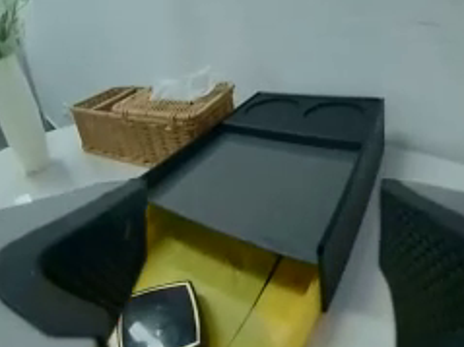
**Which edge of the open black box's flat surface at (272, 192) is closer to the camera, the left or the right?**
The right edge

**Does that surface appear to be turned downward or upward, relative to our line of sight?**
Up

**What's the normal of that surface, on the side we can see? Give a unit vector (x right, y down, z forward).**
x=-0.18, y=-0.80, z=-0.57

